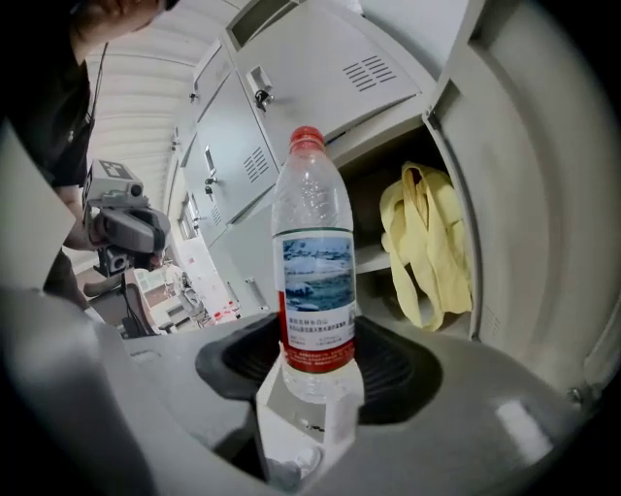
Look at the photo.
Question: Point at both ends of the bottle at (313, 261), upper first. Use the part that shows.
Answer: (306, 126) and (320, 402)

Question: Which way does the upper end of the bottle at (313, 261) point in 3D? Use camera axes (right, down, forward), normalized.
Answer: [-0.05, -0.99, 0.14]

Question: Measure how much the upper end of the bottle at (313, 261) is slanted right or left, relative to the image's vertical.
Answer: 3° left.

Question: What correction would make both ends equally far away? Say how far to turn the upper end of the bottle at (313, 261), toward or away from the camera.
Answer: Turn it 7° toward the camera.

